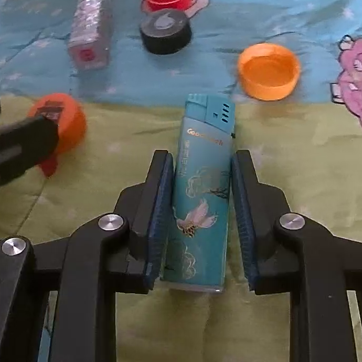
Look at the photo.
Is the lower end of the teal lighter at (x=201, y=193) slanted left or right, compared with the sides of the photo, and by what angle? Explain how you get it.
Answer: Ends: lower (x=194, y=290); upper (x=208, y=94)
Result: Left by 4 degrees.
